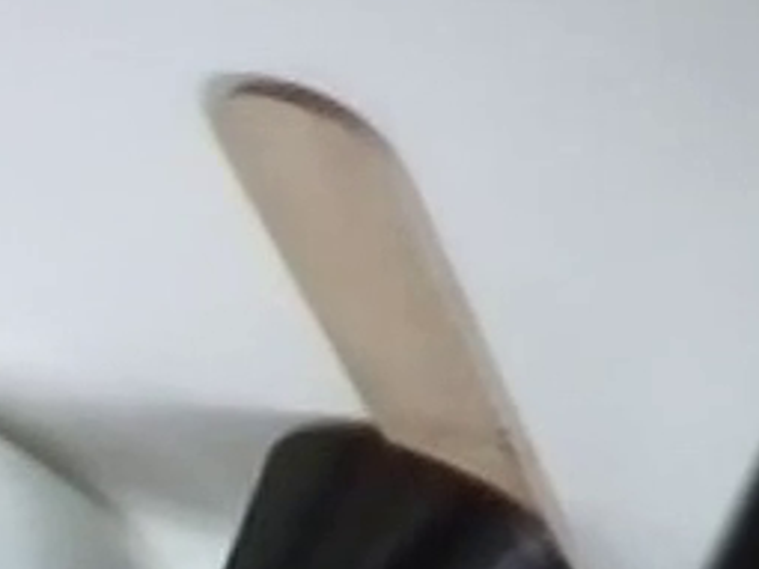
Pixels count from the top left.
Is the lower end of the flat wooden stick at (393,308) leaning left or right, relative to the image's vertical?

right

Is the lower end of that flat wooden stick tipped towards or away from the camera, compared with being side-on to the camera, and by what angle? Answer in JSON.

{"direction": "away", "degrees": 43}

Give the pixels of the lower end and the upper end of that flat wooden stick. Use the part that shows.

(535,550) and (249,64)

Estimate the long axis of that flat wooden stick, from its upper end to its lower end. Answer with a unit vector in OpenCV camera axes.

[0.37, 0.65, 0.67]

